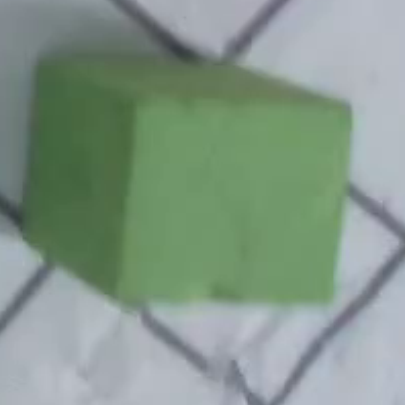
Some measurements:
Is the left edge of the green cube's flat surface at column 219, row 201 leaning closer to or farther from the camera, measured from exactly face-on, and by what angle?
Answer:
29 degrees closer.
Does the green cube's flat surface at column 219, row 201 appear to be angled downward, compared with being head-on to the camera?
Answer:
Yes.
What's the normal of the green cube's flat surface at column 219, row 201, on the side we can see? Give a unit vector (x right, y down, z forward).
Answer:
x=0.45, y=0.27, z=-0.85
